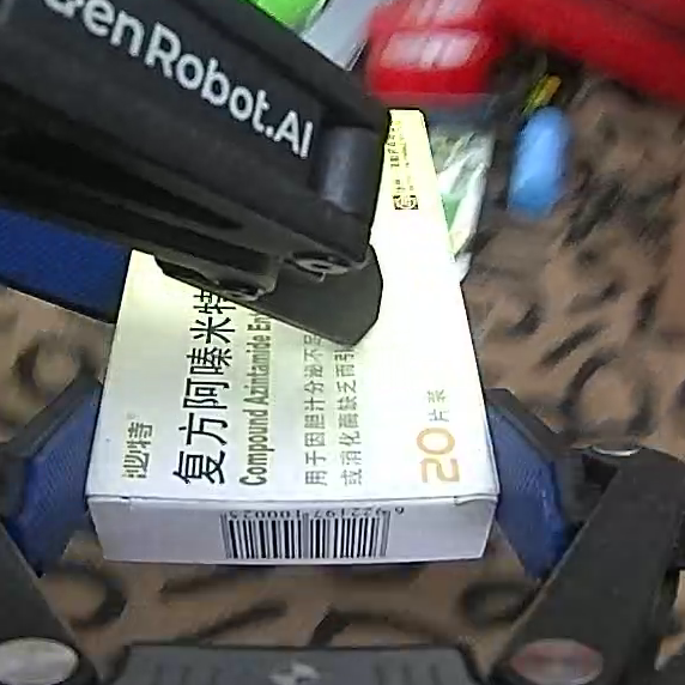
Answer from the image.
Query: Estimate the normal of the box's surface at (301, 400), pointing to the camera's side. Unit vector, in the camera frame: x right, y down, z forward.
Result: (0.04, -0.66, -0.75)
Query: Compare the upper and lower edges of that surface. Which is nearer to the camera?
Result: lower
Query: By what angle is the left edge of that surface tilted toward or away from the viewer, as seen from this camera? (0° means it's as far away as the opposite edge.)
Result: 1° toward
